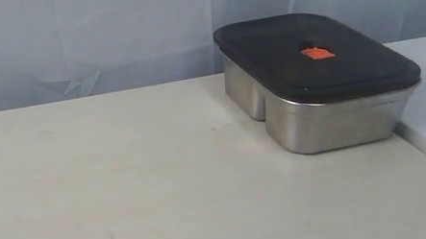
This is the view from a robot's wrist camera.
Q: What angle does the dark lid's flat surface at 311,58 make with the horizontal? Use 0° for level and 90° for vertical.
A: 1 degree.
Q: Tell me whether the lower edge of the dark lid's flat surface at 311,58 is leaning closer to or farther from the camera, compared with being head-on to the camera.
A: Closer.
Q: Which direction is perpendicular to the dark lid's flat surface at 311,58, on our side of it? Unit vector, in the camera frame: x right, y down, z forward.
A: (0.00, -0.88, -0.47)
